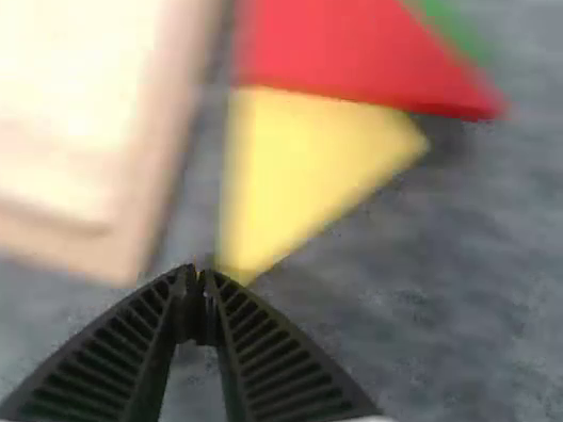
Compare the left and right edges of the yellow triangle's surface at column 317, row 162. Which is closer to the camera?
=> left
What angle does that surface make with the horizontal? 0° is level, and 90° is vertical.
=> 3 degrees
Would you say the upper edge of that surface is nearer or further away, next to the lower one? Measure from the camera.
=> further away
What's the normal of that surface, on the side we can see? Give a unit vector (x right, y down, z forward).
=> x=0.13, y=-0.18, z=-0.98
